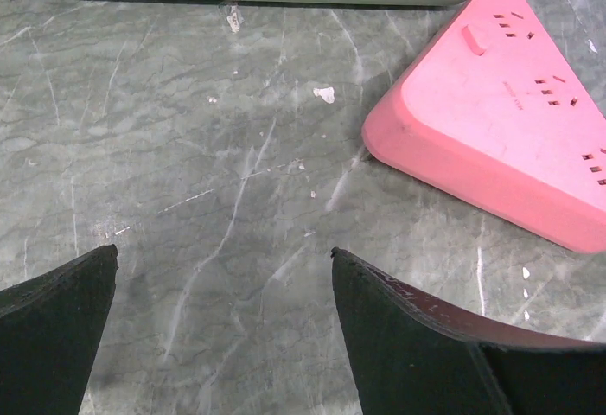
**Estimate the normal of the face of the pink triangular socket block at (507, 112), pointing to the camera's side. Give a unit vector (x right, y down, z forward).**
[0.39, -0.37, -0.85]

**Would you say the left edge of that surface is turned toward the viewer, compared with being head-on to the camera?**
Yes

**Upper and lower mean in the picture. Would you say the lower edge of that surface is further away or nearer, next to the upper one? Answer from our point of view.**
Nearer

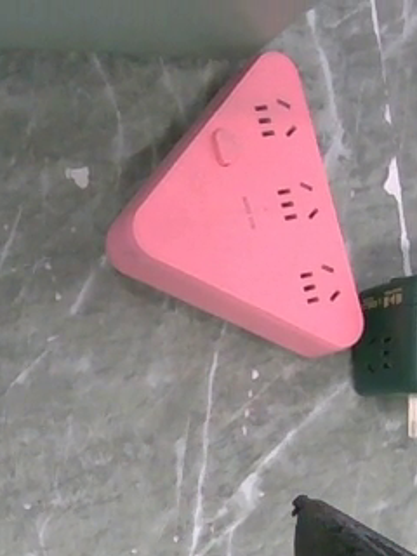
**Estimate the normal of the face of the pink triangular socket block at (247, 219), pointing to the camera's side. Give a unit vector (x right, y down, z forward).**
[0.51, -0.22, -0.83]

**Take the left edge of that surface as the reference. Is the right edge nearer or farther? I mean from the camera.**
Farther

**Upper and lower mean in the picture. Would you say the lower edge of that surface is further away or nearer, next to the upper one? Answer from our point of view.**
Nearer

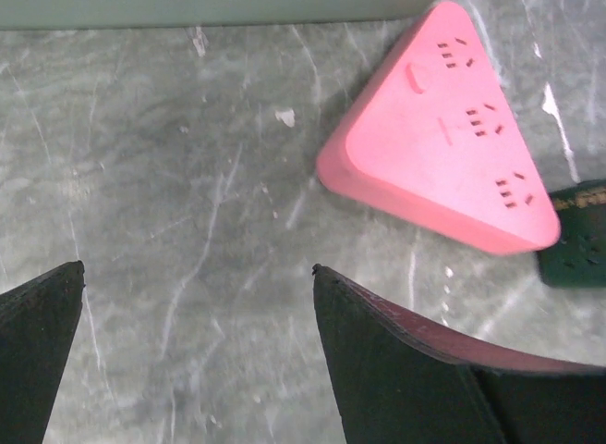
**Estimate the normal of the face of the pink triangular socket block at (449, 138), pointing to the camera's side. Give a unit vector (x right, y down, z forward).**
[0.44, -0.21, -0.87]

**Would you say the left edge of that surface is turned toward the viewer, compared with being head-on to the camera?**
Yes

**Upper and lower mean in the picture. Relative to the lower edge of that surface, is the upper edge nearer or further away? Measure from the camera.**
Further away

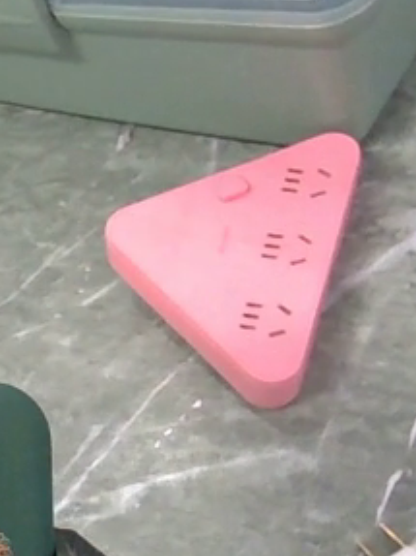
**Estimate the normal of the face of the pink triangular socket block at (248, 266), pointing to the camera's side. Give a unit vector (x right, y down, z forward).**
[-0.03, -0.55, -0.84]

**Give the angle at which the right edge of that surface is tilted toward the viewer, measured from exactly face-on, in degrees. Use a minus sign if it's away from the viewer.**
0

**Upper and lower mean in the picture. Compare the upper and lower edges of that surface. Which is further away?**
The upper edge

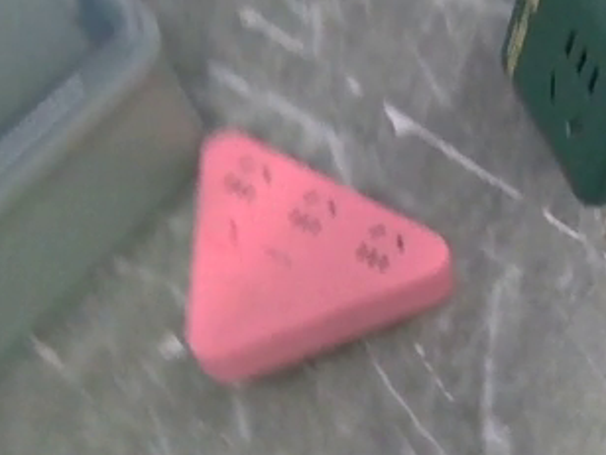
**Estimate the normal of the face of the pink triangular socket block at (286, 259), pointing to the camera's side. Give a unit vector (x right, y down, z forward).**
[-0.20, -0.55, -0.81]

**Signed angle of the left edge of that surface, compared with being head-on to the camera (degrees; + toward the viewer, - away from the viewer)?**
-15

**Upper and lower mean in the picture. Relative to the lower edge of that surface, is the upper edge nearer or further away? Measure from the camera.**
Further away

